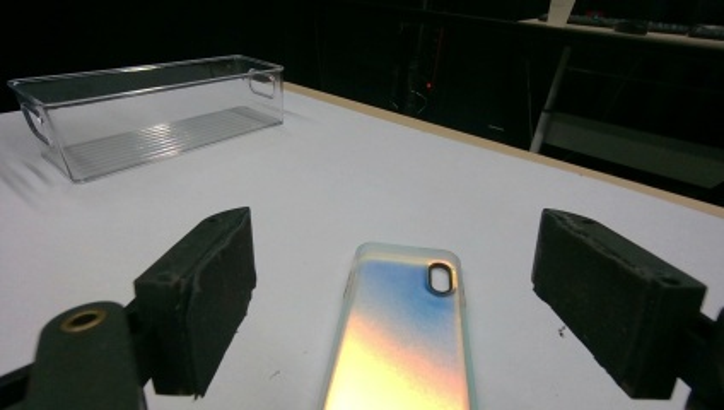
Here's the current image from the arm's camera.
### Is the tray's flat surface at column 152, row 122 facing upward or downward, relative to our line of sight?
Down

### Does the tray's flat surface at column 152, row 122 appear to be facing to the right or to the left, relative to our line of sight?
Right

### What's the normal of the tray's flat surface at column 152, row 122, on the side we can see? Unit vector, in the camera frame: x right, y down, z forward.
[0.79, 0.40, -0.47]

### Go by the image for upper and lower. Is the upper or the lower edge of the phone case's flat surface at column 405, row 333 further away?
Upper

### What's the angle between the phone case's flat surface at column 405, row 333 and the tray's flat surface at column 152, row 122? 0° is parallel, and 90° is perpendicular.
88°

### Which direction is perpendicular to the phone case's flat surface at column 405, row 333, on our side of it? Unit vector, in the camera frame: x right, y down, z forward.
[0.06, -0.85, -0.53]

